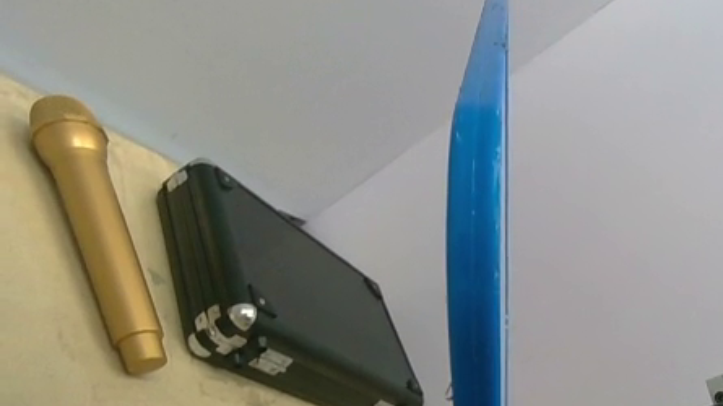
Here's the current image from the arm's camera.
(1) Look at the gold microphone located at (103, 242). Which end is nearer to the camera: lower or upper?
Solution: lower
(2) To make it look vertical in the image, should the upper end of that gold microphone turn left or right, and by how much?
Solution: turn it right by 20 degrees
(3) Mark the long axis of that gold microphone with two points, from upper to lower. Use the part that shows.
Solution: (50, 97) and (150, 371)
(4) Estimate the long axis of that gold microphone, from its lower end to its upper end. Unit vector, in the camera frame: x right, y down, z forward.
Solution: (-0.37, -0.78, 0.51)
